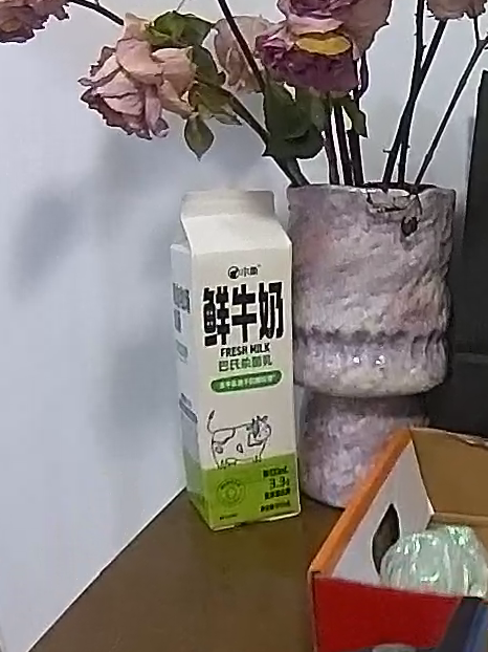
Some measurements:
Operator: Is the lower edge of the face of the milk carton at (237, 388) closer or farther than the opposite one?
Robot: Farther.
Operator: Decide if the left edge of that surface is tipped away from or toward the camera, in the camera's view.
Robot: Toward.
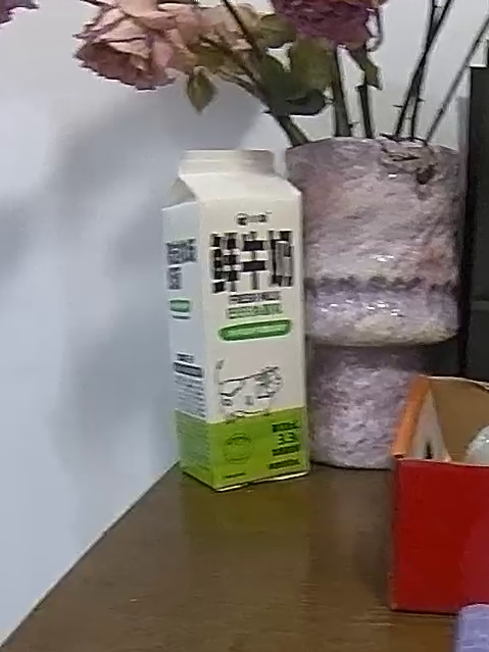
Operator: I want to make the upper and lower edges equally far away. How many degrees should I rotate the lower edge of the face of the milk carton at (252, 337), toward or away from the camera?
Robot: Turn it 4 degrees toward the camera.
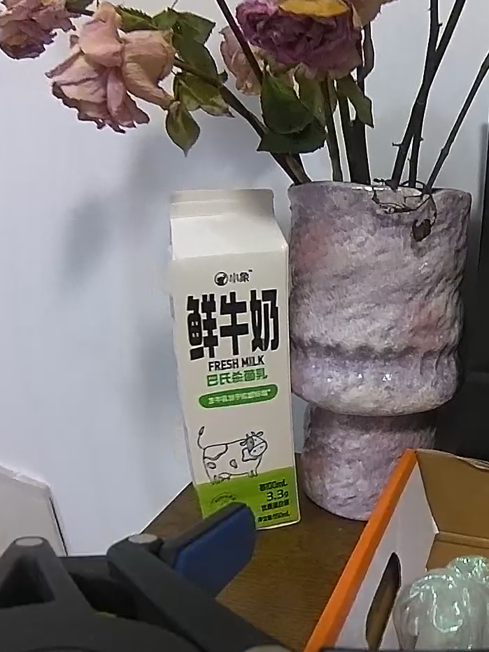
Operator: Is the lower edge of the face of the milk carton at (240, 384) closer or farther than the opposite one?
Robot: Farther.
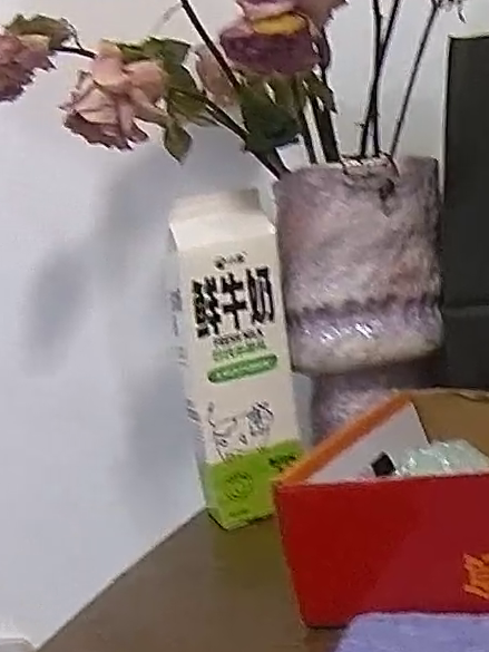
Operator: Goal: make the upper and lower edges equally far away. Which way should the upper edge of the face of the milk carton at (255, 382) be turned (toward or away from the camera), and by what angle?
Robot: Turn it 4 degrees away from the camera.
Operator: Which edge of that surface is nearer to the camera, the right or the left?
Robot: Left.
